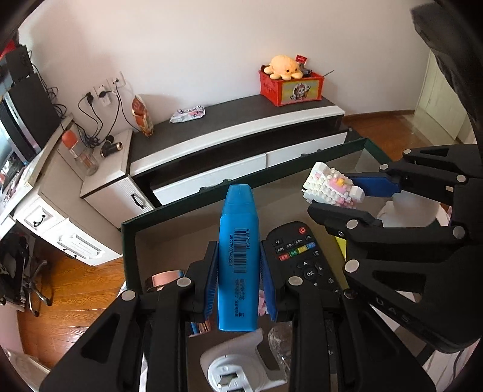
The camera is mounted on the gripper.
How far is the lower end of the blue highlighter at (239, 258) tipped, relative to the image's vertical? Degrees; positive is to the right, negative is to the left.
-1
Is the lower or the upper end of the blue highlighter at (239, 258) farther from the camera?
upper
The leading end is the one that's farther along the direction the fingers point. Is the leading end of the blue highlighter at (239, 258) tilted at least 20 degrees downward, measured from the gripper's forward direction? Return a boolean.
false
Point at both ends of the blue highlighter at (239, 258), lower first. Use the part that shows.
(237, 331) and (240, 184)
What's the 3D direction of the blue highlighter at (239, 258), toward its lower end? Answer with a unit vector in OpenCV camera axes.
(-0.01, 0.83, -0.56)
